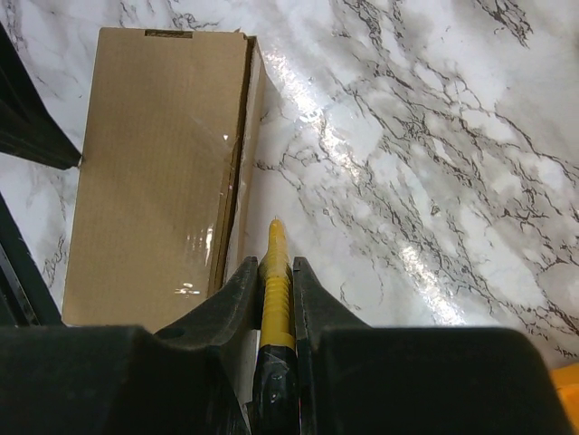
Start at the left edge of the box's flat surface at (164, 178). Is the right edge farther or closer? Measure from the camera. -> Closer
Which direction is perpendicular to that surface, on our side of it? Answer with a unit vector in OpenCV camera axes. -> x=-0.16, y=-0.02, z=-0.99
